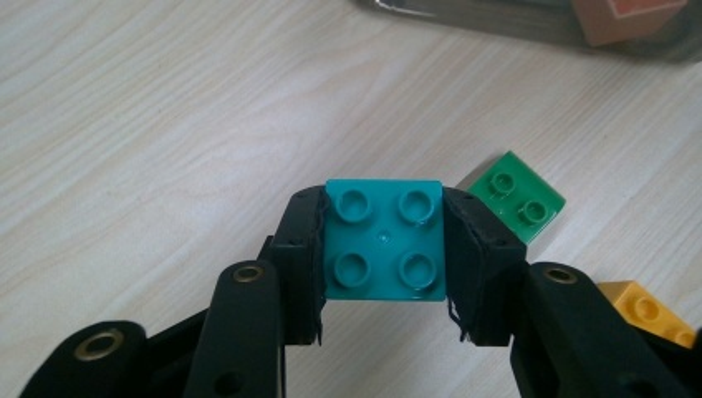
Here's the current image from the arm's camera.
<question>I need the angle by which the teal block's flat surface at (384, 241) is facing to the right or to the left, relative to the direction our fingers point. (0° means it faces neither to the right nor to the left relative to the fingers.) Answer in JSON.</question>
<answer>{"direction": "left", "degrees": 2}</answer>
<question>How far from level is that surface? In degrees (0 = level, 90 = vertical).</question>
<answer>4 degrees.</answer>
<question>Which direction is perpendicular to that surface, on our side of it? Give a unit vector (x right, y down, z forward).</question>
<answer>x=-0.03, y=-0.20, z=-0.98</answer>
